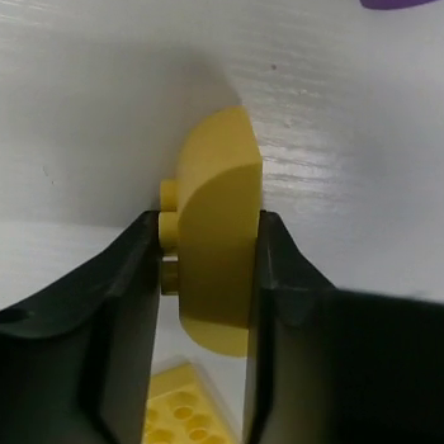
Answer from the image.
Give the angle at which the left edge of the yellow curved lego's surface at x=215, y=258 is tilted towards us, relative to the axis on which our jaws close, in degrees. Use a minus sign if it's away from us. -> 3
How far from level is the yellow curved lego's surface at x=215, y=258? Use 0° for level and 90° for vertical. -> 8 deg
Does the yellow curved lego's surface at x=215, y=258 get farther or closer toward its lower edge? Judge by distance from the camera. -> farther
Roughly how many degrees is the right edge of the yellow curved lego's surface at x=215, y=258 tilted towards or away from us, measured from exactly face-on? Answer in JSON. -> {"direction": "away", "degrees": 3}
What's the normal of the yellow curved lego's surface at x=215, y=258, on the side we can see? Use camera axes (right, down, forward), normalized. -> [0.06, 0.52, -0.85]
